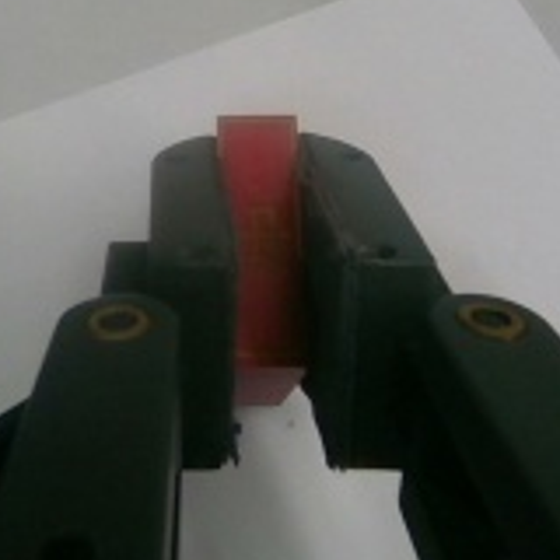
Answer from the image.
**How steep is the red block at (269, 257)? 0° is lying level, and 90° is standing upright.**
5 deg.

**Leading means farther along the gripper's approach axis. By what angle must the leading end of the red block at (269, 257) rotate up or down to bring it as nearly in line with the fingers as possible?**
Turn it 43 deg down.

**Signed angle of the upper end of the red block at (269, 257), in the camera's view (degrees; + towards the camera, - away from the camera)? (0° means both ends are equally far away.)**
-23

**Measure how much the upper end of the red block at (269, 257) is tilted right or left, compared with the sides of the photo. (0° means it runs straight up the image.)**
1 deg left.

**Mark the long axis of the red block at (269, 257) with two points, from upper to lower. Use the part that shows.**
(266, 116) and (272, 404)

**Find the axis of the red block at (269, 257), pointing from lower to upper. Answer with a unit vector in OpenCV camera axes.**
[-0.02, -0.94, 0.35]

